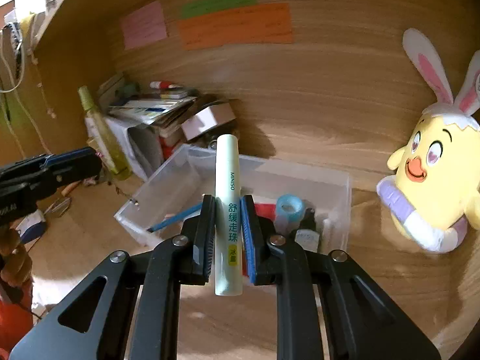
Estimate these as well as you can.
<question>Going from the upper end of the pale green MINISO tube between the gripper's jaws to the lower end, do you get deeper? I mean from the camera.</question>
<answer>nope</answer>
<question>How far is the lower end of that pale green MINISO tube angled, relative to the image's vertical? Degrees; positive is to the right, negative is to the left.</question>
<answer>0</answer>
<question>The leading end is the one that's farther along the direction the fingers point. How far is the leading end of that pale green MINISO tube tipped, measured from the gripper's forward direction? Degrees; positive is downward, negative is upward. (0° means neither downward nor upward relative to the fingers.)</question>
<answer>-42</answer>
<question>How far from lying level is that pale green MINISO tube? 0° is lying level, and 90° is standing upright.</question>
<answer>20 deg</answer>
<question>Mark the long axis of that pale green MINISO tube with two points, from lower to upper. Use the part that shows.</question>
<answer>(227,296) and (228,134)</answer>
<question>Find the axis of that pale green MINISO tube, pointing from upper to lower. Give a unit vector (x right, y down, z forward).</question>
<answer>x=0.02, y=0.90, z=-0.43</answer>
